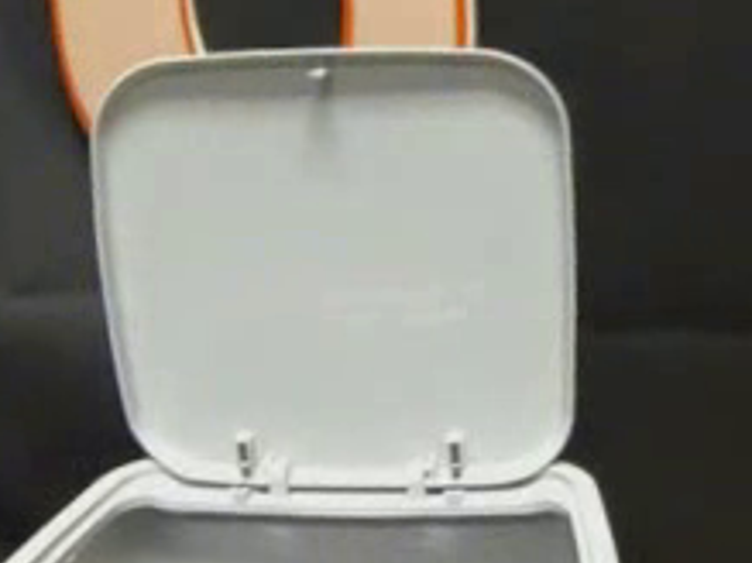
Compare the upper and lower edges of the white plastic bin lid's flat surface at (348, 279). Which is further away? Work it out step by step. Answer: Normal (right, down, forward): [-0.15, 0.24, -0.96]
Result: The lower edge
